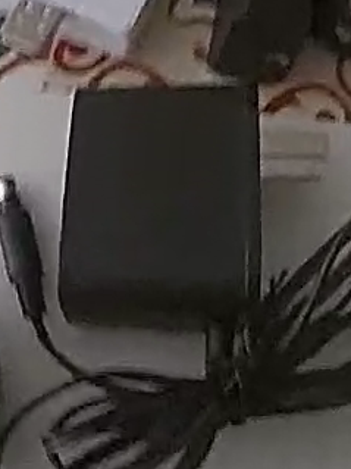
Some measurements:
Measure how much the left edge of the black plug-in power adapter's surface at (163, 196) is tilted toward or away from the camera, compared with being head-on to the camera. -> away from the camera by 4°
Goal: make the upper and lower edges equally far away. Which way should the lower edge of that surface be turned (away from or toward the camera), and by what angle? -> turn it away from the camera by 24°
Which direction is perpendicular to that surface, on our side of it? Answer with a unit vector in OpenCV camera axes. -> x=-0.06, y=-0.36, z=-0.93
